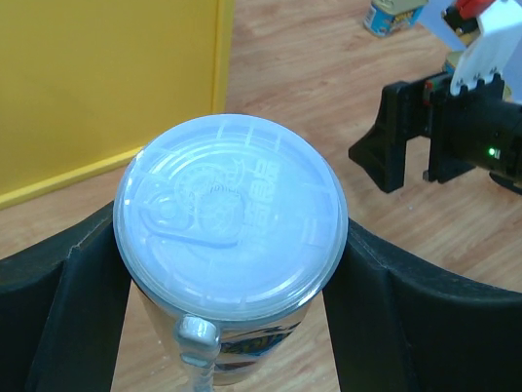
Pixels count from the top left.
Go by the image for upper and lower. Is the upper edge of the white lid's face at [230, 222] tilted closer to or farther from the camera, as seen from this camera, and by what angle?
25 degrees farther from the camera
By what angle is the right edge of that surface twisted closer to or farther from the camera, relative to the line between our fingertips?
2 degrees farther from the camera
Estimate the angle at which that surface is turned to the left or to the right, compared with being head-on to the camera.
2 degrees to the right
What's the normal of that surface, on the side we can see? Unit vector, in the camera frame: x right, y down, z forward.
x=0.10, y=-0.49, z=-0.87
